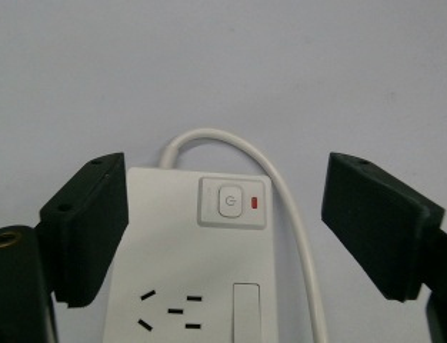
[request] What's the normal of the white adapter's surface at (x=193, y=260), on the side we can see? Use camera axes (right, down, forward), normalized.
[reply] (0.11, -0.38, -0.92)
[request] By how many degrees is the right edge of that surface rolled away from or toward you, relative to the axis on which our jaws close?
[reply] 3 degrees away
